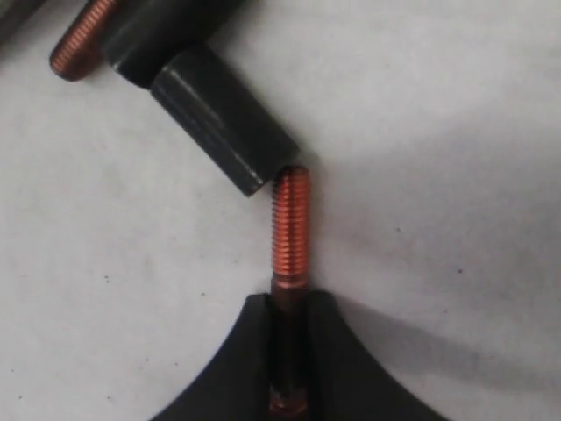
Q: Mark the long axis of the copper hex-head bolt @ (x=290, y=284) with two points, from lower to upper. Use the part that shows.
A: (x=287, y=420) and (x=292, y=166)
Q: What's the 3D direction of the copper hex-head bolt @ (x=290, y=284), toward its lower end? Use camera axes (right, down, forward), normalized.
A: x=-0.02, y=0.99, z=0.16
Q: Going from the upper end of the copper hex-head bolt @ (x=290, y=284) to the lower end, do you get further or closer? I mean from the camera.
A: Further
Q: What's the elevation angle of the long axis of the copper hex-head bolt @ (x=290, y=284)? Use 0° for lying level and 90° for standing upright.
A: 8 degrees
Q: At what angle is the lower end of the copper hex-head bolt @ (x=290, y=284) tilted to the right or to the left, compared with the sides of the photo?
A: 1 degree left
